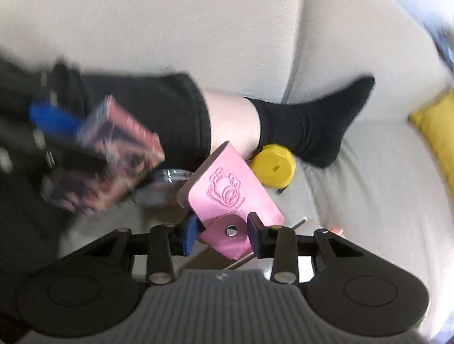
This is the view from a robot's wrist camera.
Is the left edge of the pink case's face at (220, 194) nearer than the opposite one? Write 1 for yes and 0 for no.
1

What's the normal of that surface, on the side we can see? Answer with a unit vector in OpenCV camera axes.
x=0.52, y=-0.16, z=-0.84

